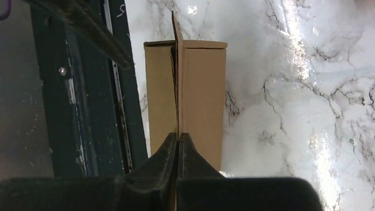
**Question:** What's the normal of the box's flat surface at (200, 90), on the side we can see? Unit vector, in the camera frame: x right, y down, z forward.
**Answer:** (0.78, 0.13, -0.61)

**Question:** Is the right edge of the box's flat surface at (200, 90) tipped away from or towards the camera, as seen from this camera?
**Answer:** Away

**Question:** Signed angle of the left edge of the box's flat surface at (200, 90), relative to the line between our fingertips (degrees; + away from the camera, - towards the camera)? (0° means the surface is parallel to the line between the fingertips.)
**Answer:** -52

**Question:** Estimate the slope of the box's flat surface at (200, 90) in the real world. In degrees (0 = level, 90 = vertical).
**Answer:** 73 deg

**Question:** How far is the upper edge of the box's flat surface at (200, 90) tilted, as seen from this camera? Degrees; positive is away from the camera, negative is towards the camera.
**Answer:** -9

